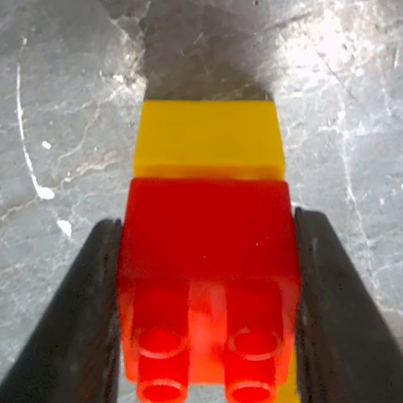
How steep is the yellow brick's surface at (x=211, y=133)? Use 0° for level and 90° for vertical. 90 degrees
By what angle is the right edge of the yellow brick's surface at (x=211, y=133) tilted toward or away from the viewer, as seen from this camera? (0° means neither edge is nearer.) Toward the viewer by 2 degrees
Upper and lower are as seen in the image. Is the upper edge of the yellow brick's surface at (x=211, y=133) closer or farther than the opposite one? Farther
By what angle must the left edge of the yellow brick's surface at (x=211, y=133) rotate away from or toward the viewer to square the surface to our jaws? Turn it toward the viewer by 1 degree
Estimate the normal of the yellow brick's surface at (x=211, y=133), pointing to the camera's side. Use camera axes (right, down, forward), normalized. x=-0.03, y=-0.67, z=-0.74
